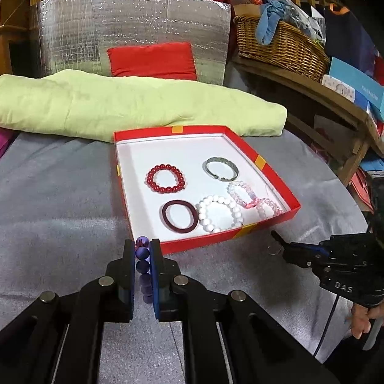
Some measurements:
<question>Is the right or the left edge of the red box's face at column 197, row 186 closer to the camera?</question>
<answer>left</answer>
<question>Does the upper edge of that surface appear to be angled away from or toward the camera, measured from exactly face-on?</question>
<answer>away</answer>
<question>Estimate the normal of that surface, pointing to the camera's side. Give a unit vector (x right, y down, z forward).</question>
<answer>(0.18, -0.72, -0.67)</answer>
